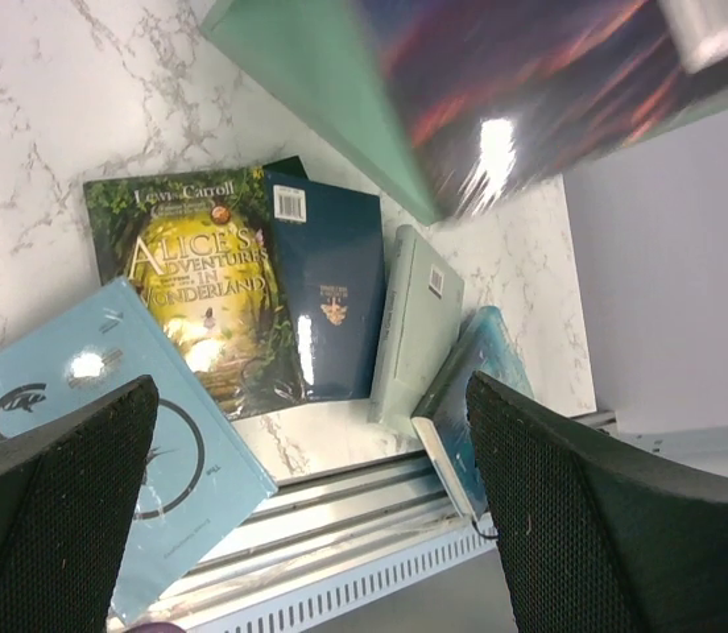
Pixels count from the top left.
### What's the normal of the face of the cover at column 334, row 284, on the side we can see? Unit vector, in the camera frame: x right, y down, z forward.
x=0.65, y=-0.12, z=-0.75

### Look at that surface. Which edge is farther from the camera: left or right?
the right edge

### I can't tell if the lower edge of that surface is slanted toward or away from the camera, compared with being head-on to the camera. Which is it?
toward the camera

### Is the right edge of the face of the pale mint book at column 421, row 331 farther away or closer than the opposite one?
farther away

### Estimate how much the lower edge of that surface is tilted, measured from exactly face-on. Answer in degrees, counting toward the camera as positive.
3

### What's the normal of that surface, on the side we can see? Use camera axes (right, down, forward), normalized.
x=0.83, y=-0.04, z=-0.56

